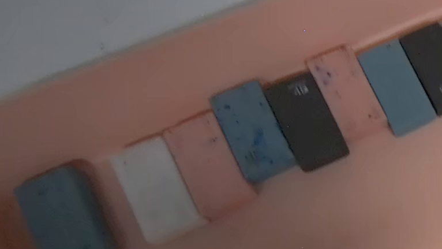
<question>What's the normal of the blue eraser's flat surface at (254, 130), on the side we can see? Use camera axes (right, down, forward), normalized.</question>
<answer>(-0.44, -0.43, -0.79)</answer>
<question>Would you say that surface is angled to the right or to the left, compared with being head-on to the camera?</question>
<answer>to the left</answer>
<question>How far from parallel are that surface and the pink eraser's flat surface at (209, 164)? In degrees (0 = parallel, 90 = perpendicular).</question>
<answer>3 deg</answer>
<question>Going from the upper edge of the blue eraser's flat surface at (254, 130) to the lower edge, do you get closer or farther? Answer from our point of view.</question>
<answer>closer</answer>
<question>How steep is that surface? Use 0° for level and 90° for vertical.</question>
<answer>4 deg</answer>
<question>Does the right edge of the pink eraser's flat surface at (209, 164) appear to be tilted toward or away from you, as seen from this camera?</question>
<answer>toward me</answer>
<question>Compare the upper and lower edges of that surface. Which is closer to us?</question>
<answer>the lower edge</answer>
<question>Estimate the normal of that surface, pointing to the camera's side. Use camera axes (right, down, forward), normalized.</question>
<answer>(-0.45, -0.39, -0.81)</answer>
